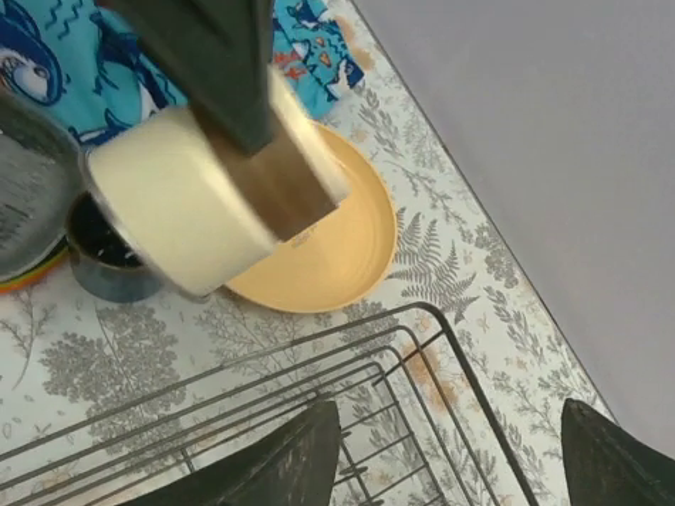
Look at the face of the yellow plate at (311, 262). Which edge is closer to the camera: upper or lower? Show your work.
Normal (right, down, forward): [0.32, -0.43, -0.84]
Result: Lower
